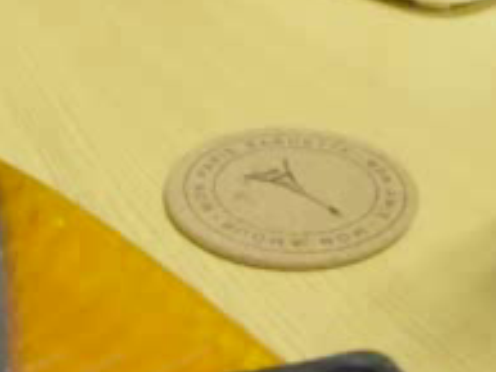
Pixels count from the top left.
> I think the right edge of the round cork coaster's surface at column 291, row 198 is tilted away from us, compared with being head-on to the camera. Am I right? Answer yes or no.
Yes
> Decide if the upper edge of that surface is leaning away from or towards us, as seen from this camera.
Away
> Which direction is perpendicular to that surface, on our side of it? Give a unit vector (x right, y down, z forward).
x=0.13, y=-0.78, z=-0.61
